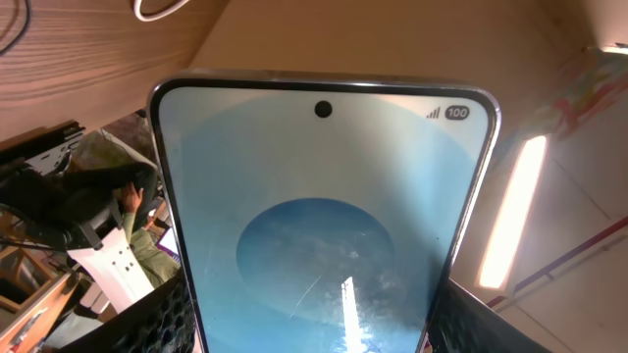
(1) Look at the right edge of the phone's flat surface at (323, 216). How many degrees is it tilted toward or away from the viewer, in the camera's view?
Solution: 2 deg away.
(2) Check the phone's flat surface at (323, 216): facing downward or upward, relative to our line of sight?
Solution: Down.
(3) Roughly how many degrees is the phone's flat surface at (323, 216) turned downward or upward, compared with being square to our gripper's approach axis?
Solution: 1 deg up.
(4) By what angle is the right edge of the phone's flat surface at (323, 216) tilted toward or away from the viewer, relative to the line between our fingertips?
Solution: 0 deg.
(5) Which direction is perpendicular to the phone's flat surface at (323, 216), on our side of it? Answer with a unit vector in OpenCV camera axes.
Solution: (0.00, 0.42, -0.91)
